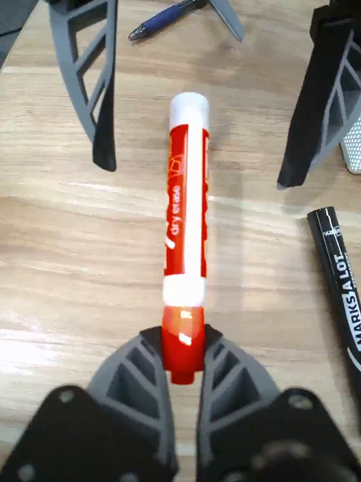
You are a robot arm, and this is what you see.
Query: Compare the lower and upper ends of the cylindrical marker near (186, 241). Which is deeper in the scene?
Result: upper
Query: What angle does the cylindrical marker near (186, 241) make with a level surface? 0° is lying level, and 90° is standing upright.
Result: 0°
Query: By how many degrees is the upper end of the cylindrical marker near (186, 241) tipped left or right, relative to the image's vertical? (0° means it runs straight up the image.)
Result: right by 2°
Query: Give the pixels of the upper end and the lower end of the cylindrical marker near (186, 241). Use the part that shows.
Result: (191, 92) and (180, 384)
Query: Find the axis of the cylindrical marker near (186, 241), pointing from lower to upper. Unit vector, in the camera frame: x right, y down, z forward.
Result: x=0.04, y=-0.97, z=0.25
